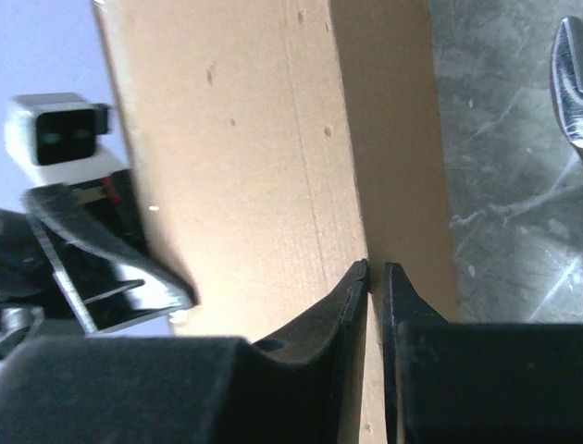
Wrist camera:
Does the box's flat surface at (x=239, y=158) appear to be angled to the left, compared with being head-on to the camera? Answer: yes
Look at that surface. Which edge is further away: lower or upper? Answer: lower
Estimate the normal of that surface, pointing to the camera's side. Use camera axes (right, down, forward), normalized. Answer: (-0.75, 0.24, -0.62)
